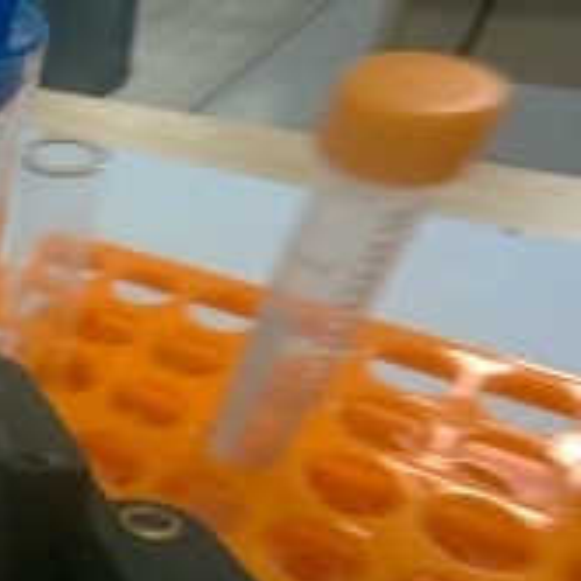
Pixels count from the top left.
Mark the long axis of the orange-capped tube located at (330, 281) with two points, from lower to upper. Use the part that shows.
(237, 468) and (443, 55)
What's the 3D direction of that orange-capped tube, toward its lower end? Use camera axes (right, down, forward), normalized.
x=-0.26, y=0.73, z=0.64
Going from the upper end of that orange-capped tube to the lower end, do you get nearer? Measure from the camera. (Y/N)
N
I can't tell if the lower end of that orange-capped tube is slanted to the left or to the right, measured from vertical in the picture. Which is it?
to the left
